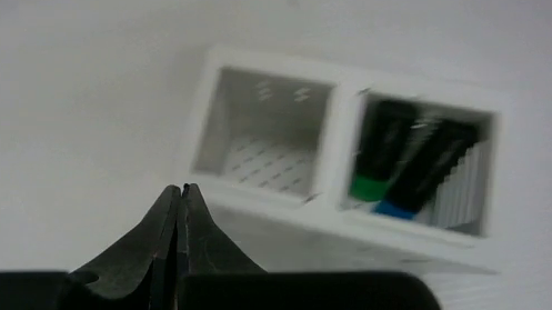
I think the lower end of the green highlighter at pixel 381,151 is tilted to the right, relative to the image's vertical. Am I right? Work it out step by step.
Ends: lower 363,200; upper 400,100
Result: nope
